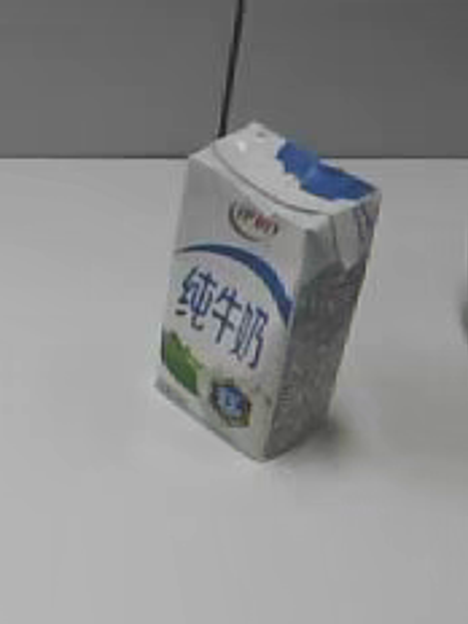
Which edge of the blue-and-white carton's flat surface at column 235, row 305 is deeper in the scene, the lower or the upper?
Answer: lower
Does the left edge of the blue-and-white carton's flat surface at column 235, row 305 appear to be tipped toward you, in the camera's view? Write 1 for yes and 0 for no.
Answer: 0
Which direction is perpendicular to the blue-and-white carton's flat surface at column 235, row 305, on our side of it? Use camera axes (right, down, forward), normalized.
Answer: x=-0.72, y=0.25, z=-0.65
